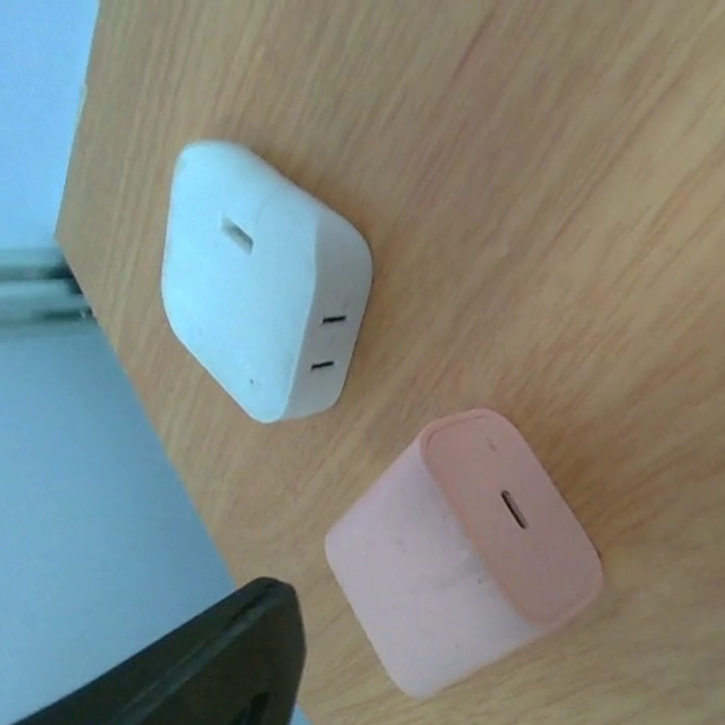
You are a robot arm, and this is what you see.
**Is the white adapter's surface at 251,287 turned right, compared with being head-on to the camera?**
No

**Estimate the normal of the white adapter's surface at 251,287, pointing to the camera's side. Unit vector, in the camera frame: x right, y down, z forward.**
(-0.75, 0.13, -0.64)

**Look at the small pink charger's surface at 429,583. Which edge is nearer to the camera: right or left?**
The right edge

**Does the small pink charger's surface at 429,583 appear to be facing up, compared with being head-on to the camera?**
No

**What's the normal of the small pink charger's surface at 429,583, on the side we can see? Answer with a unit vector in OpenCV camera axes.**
(-0.77, 0.17, -0.61)

